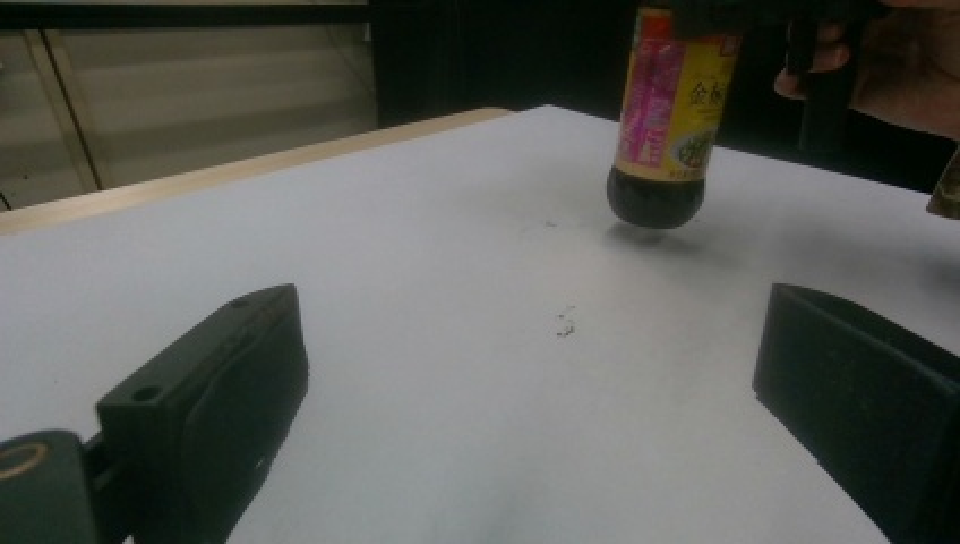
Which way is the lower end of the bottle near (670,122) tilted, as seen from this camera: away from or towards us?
away

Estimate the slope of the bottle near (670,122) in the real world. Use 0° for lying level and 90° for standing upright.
86 degrees

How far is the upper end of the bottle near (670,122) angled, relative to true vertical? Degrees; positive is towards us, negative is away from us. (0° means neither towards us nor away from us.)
-3

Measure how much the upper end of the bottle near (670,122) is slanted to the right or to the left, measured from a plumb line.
left by 2 degrees

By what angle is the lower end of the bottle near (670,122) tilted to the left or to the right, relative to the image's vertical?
left by 13 degrees

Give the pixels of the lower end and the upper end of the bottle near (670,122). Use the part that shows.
(646,226) and (697,3)

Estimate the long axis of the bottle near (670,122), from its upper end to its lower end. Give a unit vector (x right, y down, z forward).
[-0.05, 0.88, 0.48]

